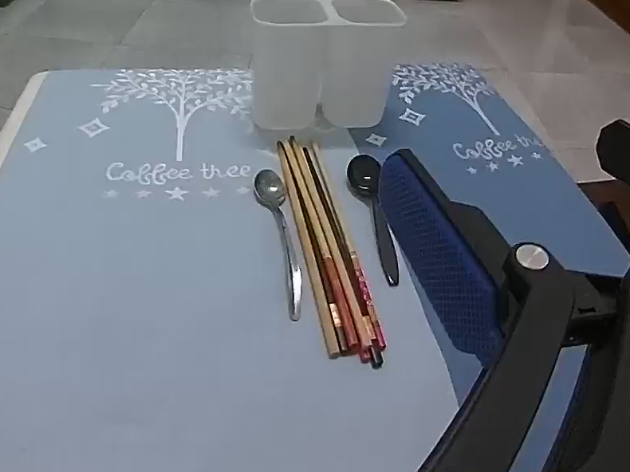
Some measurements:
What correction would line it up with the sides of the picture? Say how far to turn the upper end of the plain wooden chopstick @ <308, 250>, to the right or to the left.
turn it 15 degrees right
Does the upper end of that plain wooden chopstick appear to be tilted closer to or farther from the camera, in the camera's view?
farther
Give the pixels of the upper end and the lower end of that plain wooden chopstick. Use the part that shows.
<278, 142> and <335, 357>
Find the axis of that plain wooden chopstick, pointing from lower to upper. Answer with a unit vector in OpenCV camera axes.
[-0.23, -0.75, 0.62]
